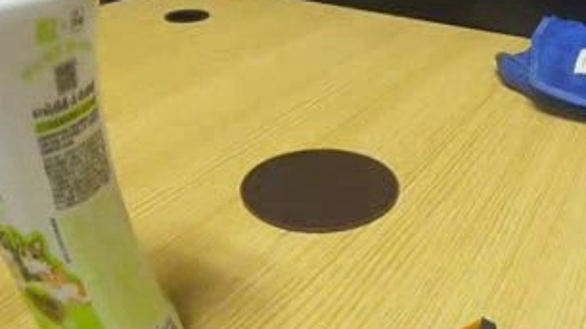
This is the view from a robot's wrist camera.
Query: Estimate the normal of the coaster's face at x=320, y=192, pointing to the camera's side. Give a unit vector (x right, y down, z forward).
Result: (-0.08, -0.85, -0.51)
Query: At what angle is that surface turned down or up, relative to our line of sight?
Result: Up by 56 deg.
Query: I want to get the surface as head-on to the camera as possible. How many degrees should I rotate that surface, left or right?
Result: Turn it right by 7 deg.
